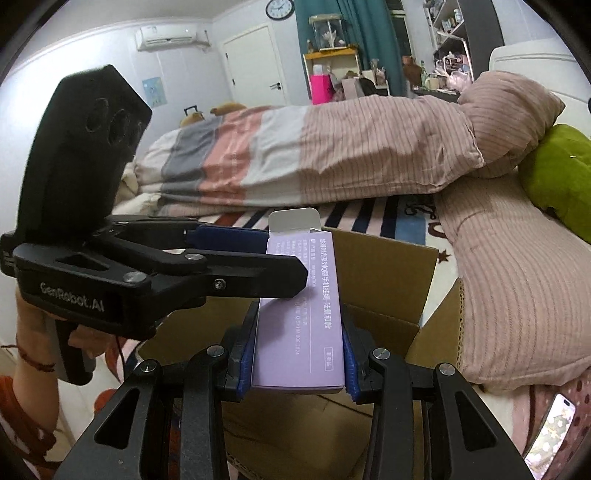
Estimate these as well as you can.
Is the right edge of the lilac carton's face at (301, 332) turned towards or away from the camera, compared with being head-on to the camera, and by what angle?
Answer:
5 deg towards
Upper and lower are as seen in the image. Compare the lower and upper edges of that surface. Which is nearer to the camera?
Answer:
lower
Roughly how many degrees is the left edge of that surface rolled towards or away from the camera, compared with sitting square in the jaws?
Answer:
7 deg away
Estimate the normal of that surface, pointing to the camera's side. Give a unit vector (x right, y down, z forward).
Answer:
(-0.11, -0.68, -0.72)
